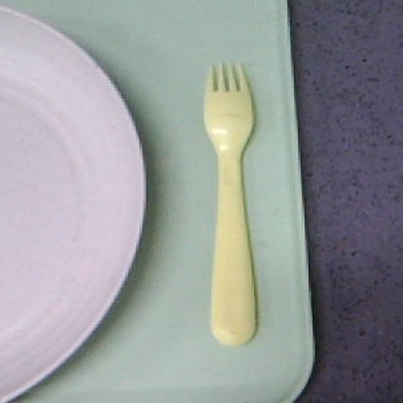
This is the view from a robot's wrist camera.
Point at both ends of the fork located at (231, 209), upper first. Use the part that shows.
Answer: (228, 64) and (232, 345)
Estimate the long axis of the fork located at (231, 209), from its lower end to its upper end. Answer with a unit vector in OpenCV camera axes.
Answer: x=0.00, y=-0.91, z=0.41
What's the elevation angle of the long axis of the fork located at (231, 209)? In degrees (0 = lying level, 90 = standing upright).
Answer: 1°
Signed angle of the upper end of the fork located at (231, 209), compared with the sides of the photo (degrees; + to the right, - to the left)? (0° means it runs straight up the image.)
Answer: -1
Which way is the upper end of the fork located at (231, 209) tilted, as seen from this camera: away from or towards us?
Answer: Away from us
